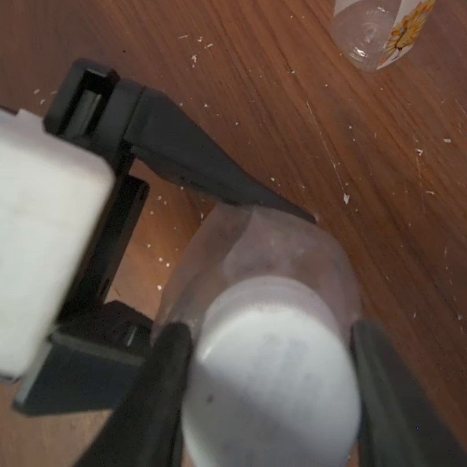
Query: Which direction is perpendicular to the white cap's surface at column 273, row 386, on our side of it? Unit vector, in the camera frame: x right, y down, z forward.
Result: (0.01, 0.18, -0.98)
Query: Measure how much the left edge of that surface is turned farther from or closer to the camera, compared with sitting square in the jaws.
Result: closer by 4°
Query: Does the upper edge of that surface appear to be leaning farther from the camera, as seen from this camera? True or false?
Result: false
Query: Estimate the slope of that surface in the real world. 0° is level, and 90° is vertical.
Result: 21°
